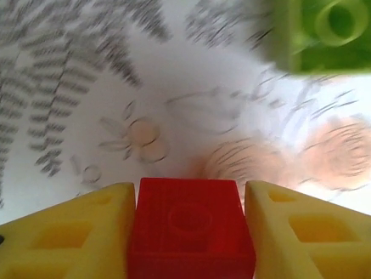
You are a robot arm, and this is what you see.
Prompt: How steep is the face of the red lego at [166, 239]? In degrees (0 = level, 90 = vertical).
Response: 69°.

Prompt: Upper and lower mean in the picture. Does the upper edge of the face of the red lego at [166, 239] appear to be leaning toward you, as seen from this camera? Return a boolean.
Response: False

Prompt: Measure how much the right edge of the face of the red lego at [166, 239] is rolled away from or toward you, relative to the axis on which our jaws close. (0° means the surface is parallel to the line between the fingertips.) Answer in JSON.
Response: {"direction": "away", "degrees": 5}

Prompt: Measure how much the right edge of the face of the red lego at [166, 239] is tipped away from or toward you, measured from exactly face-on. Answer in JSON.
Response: {"direction": "away", "degrees": 3}

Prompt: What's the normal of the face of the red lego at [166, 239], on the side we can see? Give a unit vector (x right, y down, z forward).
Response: (0.07, -0.79, -0.61)

